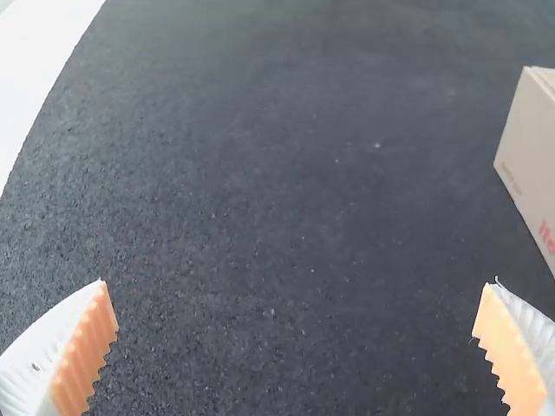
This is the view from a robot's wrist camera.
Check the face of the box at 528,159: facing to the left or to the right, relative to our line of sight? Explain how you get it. Normal (right, down, forward): [-0.99, 0.09, -0.06]
Result: to the left
